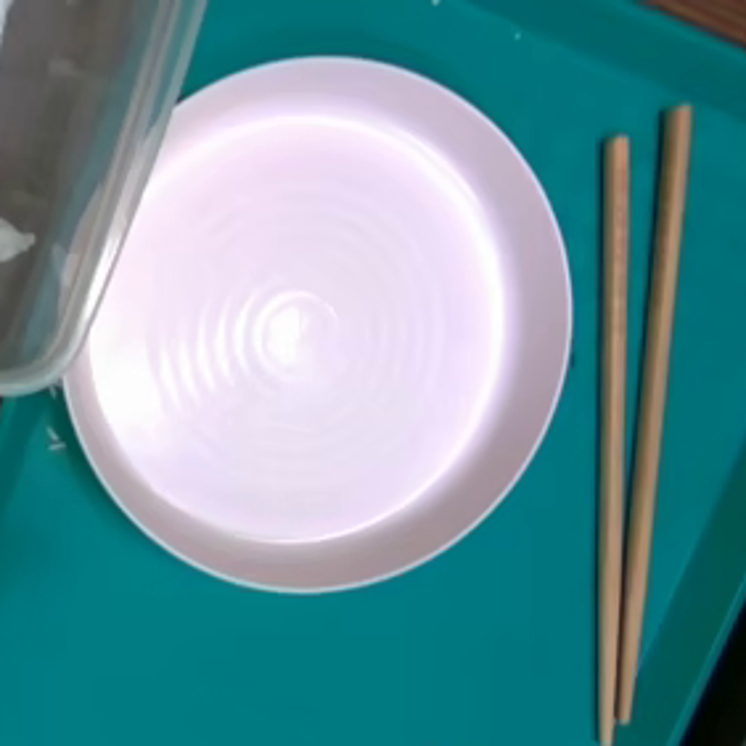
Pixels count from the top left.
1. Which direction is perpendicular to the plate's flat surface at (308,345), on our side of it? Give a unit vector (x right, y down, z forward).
(0.48, 0.02, -0.88)
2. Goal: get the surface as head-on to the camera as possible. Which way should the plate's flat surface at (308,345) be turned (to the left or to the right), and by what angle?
turn it left by 25 degrees
